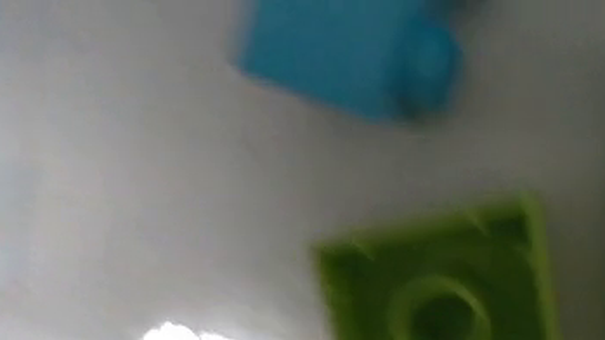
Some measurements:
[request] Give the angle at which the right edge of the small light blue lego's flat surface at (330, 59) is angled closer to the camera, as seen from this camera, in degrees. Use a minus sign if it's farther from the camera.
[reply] 15
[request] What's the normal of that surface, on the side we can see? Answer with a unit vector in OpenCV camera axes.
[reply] x=-0.30, y=0.00, z=-0.95
